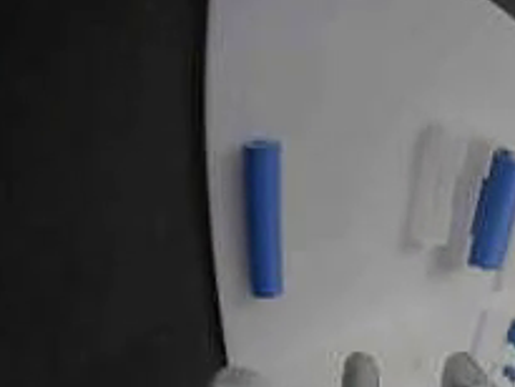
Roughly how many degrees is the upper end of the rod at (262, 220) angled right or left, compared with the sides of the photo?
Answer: 2 degrees left
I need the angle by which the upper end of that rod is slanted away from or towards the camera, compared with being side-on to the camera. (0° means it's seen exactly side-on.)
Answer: 16 degrees towards the camera
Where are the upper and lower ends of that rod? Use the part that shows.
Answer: (261, 141) and (267, 298)
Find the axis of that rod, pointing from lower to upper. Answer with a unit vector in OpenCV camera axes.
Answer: x=-0.06, y=-0.97, z=-0.22
